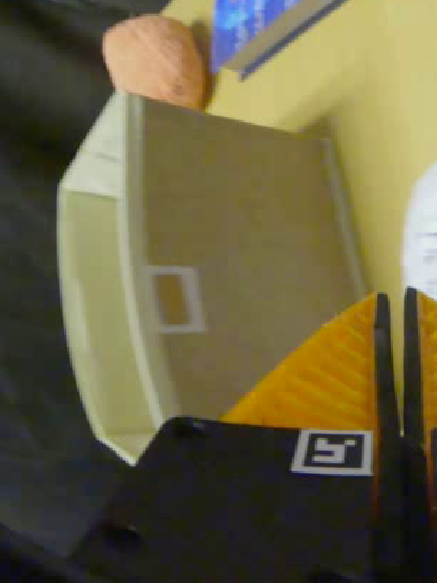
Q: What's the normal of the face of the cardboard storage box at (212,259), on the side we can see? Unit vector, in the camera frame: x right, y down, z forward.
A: (0.51, -0.12, -0.85)
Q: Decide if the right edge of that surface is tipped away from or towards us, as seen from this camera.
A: Away from us.
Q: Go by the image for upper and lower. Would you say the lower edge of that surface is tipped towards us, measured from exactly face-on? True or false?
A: True.
